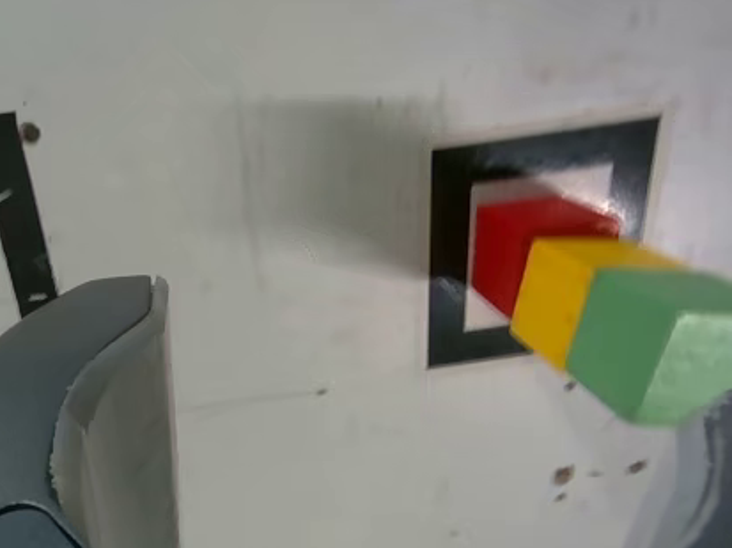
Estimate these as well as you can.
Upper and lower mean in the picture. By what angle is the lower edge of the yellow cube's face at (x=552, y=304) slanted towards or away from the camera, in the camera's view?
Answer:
5 deg away
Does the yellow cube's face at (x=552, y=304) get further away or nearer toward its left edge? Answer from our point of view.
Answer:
further away
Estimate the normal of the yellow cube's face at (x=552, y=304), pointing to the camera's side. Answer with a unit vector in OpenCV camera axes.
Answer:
[-0.94, 0.05, -0.33]
